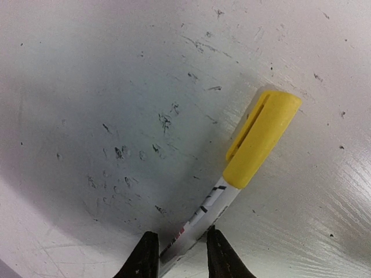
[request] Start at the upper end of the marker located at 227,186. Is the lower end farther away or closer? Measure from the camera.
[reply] Farther away.
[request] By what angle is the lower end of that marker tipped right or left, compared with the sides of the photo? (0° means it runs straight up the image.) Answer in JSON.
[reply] {"direction": "left", "degrees": 35}
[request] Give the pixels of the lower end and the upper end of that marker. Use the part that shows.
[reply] 156,274 and 286,90
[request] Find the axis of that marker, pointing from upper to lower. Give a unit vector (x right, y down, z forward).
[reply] [-0.47, 0.84, 0.27]
